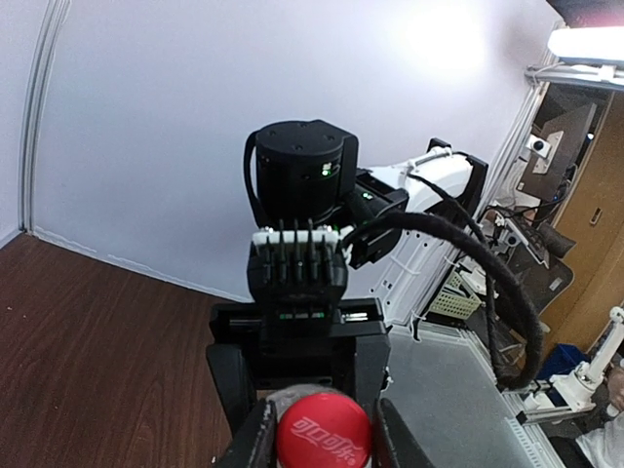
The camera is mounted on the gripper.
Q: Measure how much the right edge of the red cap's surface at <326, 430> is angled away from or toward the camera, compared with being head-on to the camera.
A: away from the camera by 2°
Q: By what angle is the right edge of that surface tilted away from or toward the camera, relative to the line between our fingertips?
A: away from the camera by 2°
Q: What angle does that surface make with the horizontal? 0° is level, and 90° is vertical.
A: 39°
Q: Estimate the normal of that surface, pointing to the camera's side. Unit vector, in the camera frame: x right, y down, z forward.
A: [0.00, -0.57, -0.82]
